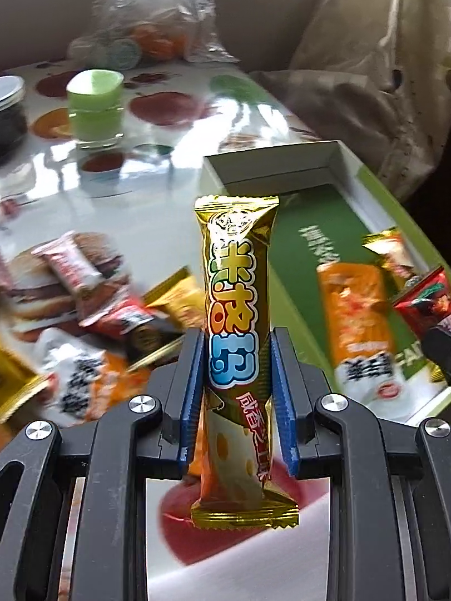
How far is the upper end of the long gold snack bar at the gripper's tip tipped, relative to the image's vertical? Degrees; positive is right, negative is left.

0

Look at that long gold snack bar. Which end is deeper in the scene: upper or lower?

The upper end.

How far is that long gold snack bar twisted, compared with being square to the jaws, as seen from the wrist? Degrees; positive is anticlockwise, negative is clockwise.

0

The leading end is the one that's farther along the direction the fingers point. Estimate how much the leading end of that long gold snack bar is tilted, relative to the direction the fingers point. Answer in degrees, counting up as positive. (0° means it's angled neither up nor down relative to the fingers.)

49

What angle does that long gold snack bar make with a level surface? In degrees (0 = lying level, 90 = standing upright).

12°.

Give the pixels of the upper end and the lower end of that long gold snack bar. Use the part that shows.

(237, 195) and (237, 529)

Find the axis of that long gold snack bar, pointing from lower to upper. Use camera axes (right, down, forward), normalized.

x=0.01, y=-0.95, z=0.31

